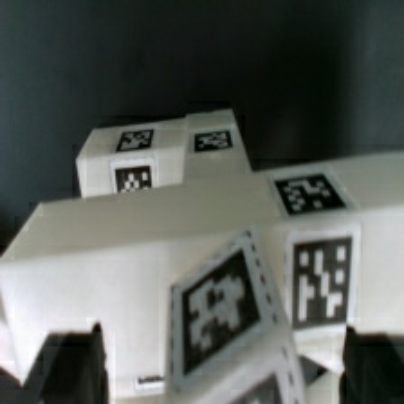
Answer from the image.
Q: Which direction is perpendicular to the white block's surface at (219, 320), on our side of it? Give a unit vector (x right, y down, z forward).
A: (-0.39, -0.82, -0.42)
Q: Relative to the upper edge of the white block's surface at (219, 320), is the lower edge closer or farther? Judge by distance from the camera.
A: closer
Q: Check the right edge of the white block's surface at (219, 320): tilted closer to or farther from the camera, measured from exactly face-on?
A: closer to the camera
